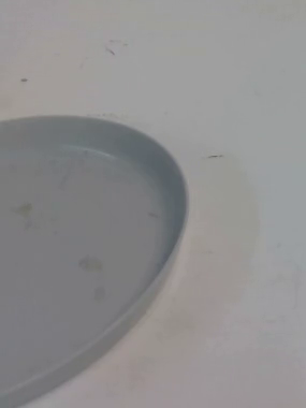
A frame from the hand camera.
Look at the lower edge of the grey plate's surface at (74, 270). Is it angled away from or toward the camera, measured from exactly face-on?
toward
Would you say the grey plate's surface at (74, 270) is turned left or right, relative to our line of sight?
left
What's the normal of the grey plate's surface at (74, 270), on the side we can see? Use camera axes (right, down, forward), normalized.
[-0.23, -0.72, -0.66]
